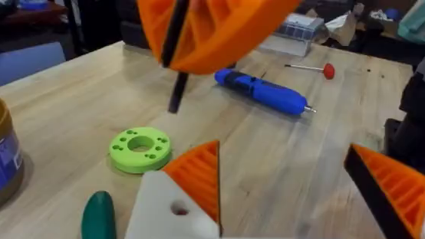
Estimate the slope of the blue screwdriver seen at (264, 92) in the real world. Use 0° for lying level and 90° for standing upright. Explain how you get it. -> Ends: right (315, 113); left (215, 72)
Axis, left to right (right, down, forward): [0.77, 0.39, -0.50]
Up: [0.07, -0.83, -0.55]
Result: 0°
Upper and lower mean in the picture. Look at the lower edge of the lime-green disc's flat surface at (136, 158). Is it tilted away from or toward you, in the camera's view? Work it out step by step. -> Normal (right, down, forward): [0.06, -0.82, -0.56]
Result: toward me
